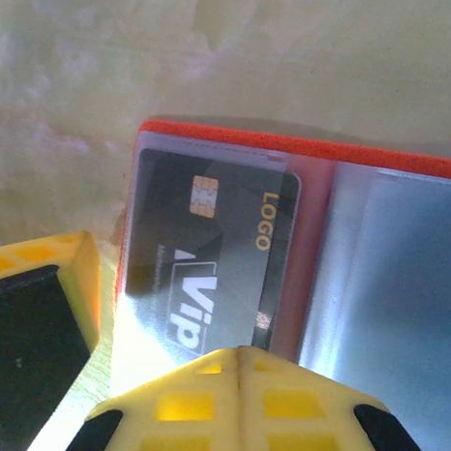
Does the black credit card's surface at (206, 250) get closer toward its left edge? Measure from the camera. No
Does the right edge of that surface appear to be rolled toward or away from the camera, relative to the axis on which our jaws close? Toward
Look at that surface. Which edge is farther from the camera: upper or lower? Lower
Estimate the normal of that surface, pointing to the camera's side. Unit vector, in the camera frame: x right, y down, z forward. [-0.51, 0.11, -0.85]
